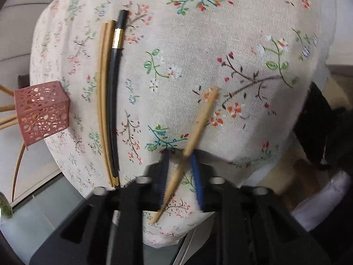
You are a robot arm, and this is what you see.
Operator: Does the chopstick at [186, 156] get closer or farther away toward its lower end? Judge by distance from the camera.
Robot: Farther away
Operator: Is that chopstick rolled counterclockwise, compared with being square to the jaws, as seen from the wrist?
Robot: No
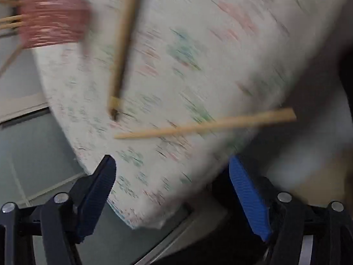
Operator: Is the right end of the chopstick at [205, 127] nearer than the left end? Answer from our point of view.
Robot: Yes
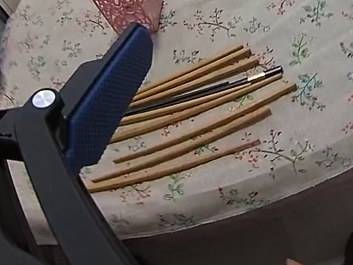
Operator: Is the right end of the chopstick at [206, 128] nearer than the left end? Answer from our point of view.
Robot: Yes
